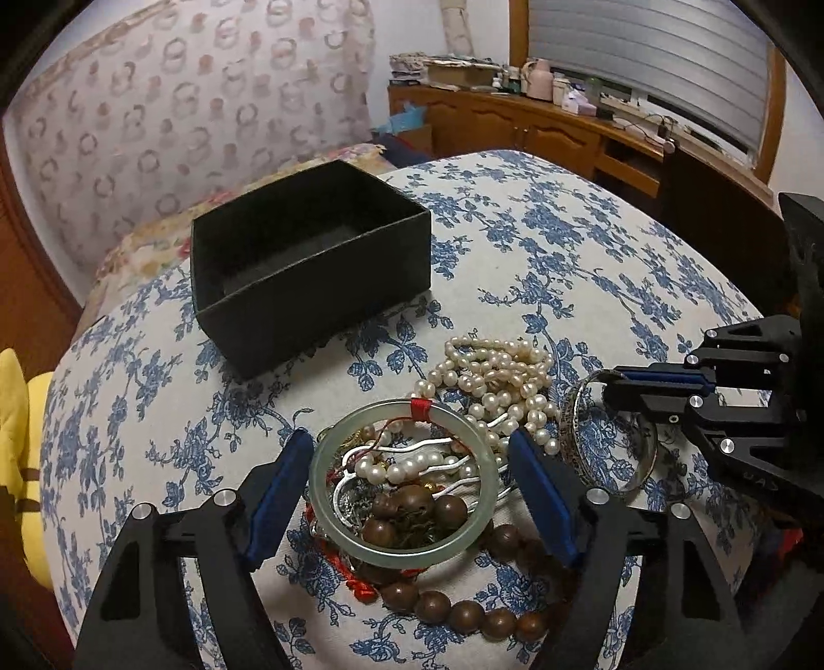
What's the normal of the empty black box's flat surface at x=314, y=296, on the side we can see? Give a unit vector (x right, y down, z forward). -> (0.56, 0.64, -0.53)
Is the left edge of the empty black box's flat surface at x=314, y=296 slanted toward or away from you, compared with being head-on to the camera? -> Toward me.
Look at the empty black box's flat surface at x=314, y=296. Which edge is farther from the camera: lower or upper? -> The lower edge.
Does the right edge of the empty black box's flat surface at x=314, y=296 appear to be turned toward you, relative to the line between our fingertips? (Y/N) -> N
